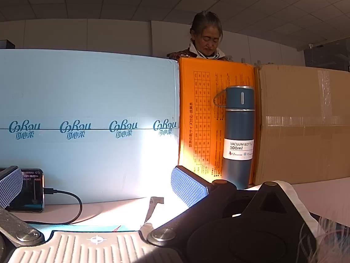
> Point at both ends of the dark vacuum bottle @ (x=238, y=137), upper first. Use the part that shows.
(x=239, y=85) and (x=233, y=188)
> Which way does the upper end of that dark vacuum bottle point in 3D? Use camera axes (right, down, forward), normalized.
x=0.02, y=-0.99, z=-0.10
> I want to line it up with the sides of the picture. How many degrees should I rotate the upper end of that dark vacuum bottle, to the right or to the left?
Turn it 3° left.
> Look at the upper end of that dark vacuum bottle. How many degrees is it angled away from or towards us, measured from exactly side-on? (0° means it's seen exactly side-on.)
7° towards.
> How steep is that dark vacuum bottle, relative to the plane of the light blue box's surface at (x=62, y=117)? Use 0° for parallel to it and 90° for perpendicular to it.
3°.
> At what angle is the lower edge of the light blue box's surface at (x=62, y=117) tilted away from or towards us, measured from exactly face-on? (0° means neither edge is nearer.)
0°.
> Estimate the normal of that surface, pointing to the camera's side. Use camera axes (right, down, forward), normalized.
x=0.54, y=0.05, z=-0.84
